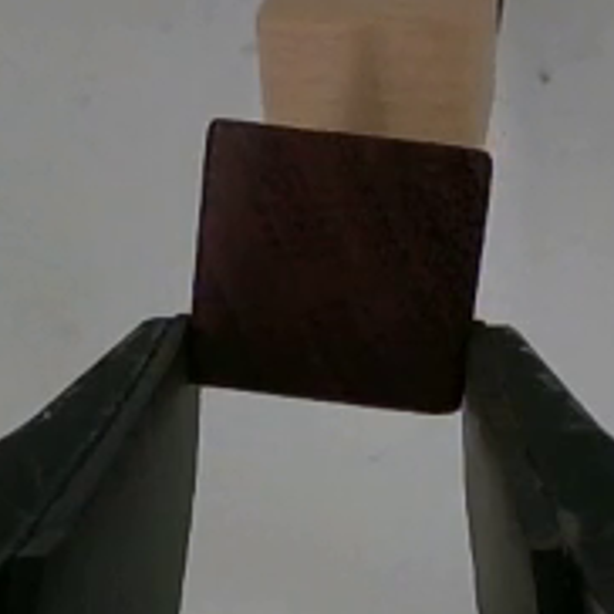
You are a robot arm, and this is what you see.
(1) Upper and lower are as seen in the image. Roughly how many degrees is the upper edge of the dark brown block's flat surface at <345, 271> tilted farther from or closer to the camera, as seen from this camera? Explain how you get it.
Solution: Normal (right, down, forward): x=-0.09, y=0.24, z=-0.97
Result: 12° closer
